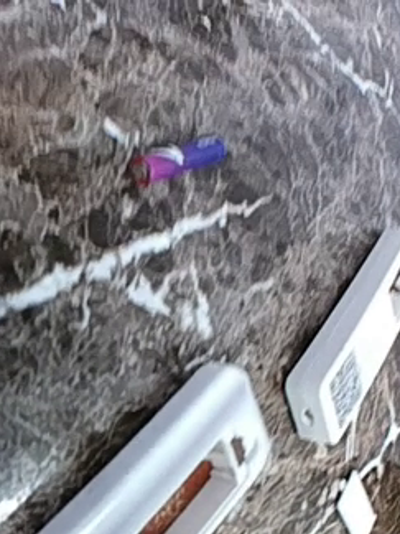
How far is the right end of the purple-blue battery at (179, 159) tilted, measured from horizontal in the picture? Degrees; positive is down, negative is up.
-15
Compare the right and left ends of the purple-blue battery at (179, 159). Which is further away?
Right
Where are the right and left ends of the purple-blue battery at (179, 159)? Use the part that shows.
(226, 146) and (132, 172)
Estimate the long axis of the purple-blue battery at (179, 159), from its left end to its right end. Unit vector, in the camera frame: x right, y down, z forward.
x=0.62, y=-0.30, z=0.73
